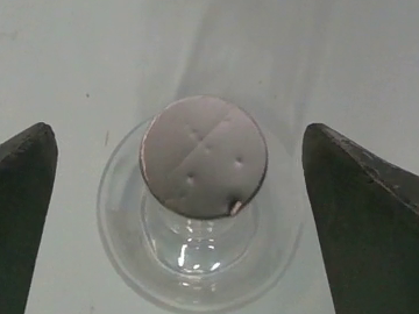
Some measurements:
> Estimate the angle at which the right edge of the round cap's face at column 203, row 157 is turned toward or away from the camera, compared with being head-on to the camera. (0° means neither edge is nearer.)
1° away from the camera
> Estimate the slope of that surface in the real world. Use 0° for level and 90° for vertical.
3°
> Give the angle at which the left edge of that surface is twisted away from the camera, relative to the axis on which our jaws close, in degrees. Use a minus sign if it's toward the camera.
1
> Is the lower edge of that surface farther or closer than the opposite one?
Closer
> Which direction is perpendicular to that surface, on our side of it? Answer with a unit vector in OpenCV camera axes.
x=0.03, y=-0.26, z=-0.96
